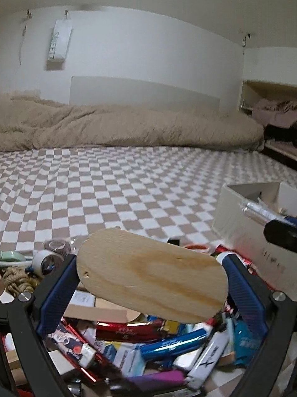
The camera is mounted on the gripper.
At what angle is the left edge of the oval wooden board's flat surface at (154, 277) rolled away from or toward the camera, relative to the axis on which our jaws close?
2 degrees away.

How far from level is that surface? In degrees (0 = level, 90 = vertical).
44 degrees.

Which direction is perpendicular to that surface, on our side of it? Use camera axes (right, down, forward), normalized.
x=-0.03, y=-0.29, z=-0.96

